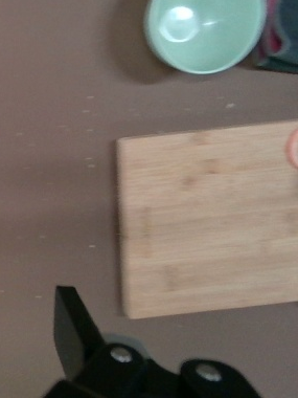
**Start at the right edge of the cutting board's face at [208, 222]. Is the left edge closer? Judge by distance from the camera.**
Yep

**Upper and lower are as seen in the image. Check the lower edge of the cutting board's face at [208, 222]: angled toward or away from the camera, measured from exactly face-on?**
Away

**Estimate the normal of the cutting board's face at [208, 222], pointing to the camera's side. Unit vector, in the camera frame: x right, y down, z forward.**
x=0.42, y=0.26, z=-0.87

